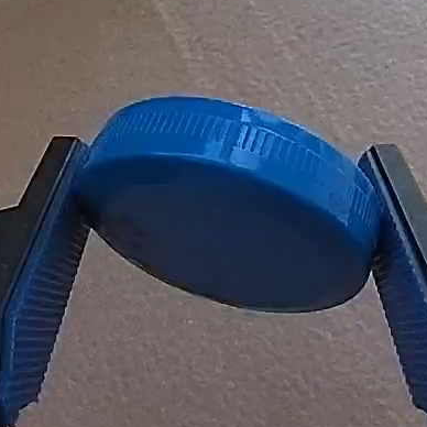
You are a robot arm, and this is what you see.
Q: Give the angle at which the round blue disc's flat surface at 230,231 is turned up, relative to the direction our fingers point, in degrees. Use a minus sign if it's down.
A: -23
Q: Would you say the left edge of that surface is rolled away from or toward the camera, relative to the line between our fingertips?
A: away
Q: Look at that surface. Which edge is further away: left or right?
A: left
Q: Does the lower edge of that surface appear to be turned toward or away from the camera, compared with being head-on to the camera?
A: away
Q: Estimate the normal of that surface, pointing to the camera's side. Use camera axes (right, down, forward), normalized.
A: x=-0.25, y=0.83, z=-0.50
